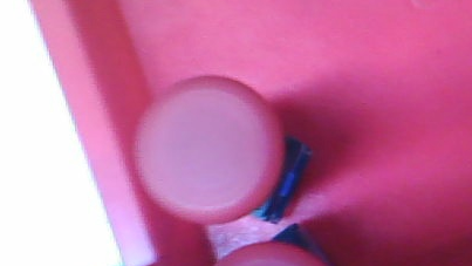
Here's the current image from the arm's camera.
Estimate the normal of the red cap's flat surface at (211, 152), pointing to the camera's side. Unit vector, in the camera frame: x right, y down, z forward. [-0.19, -0.06, -0.98]
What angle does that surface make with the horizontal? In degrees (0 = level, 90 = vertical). 3°
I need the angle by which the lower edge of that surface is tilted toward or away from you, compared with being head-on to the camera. 1° toward
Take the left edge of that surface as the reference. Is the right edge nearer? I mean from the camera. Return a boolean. True
